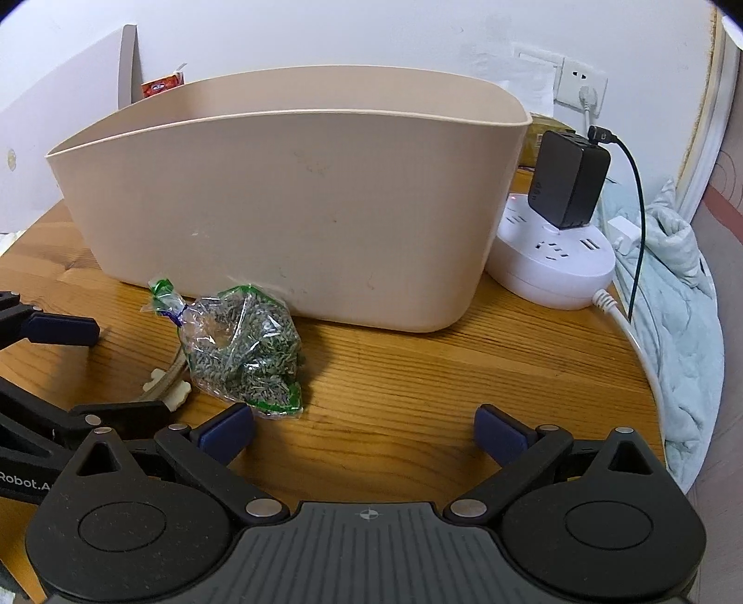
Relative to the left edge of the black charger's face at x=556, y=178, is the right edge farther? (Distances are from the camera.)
no
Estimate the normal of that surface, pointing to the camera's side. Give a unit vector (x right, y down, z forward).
[-0.92, 0.25, -0.31]
